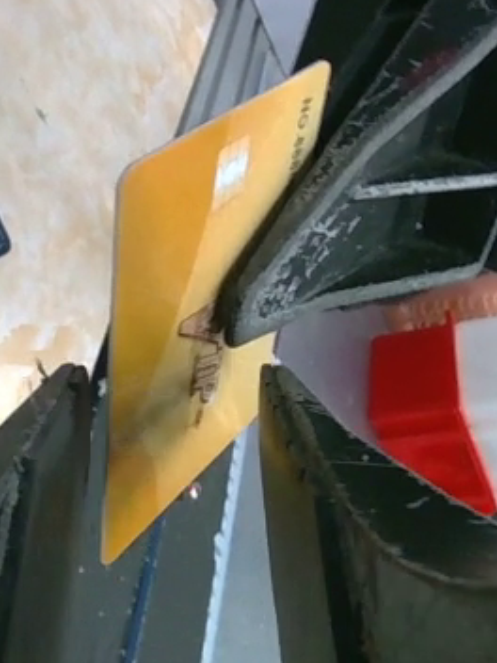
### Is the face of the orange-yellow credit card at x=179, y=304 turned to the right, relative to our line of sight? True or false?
true

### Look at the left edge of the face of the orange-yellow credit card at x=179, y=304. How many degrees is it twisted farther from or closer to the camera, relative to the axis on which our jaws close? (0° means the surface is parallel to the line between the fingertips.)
closer by 51°

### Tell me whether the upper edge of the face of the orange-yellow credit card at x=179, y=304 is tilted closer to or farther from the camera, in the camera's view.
closer

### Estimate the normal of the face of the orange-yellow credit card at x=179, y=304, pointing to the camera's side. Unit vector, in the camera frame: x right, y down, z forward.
(0.81, 0.44, -0.38)

